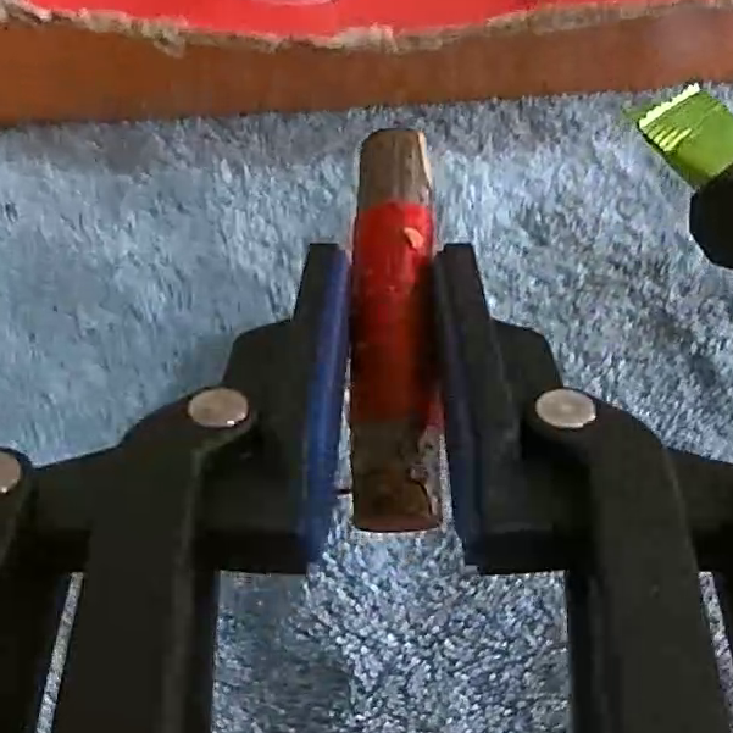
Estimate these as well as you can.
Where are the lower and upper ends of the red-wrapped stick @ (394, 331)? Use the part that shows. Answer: (396, 531) and (392, 129)
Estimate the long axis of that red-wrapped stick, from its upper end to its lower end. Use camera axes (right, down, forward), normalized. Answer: x=-0.01, y=0.94, z=-0.33
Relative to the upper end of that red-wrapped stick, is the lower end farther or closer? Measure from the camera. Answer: closer
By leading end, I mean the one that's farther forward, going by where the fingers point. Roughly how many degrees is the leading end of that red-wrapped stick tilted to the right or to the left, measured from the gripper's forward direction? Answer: 0 degrees
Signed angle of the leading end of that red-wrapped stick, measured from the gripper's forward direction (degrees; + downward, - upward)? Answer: -33
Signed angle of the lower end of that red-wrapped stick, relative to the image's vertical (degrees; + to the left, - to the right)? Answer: -1
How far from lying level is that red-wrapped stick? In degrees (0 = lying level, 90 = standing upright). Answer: 2 degrees
